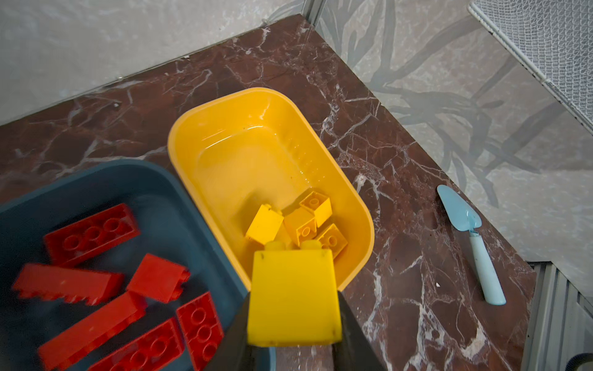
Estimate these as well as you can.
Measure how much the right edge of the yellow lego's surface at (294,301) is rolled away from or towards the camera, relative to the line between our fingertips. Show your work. Normal (right, down, forward): x=0.03, y=-0.57, z=-0.82
Line between the fingertips: x=1.00, y=0.00, z=0.01
Result: 1° away
